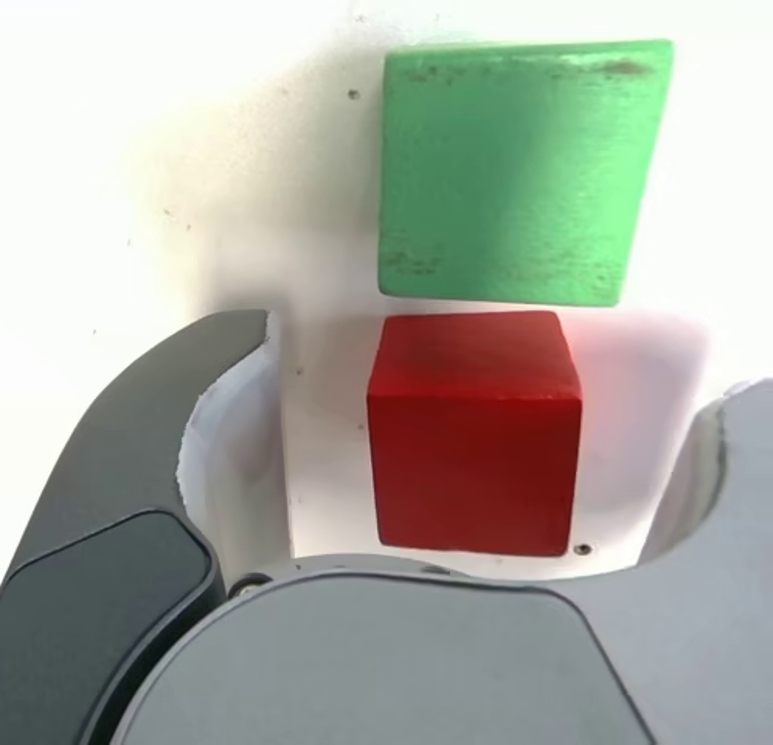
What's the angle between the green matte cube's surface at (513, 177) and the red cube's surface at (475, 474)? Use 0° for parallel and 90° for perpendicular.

2 degrees.

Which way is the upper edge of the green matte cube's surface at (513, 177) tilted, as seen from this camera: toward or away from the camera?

Toward.

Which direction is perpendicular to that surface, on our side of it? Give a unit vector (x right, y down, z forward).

(-0.10, 0.48, -0.87)

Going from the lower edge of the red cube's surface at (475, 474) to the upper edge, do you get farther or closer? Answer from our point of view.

Closer.

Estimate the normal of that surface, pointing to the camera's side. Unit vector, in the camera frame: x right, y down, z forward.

(-0.08, 0.46, -0.89)

